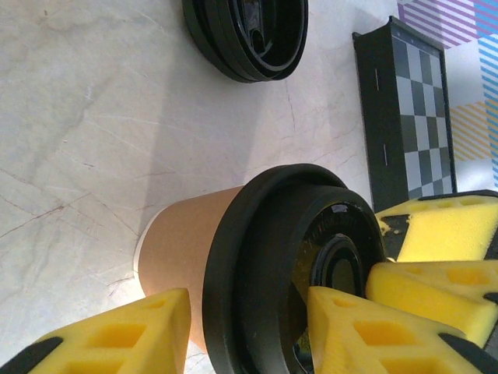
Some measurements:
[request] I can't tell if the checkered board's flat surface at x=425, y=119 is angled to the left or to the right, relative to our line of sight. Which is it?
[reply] Right
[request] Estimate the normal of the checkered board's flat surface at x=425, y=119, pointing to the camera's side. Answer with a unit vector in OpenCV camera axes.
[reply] (0.68, -0.05, -0.73)
